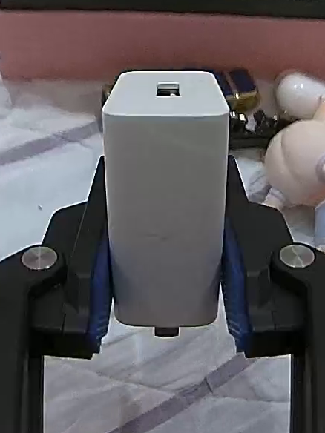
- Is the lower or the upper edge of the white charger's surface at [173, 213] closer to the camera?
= Upper
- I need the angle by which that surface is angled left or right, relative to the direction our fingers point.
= 3 degrees right
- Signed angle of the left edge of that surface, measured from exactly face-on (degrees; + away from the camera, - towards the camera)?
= -6
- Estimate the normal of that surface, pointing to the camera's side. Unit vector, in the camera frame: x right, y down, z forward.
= x=0.07, y=0.48, z=-0.88
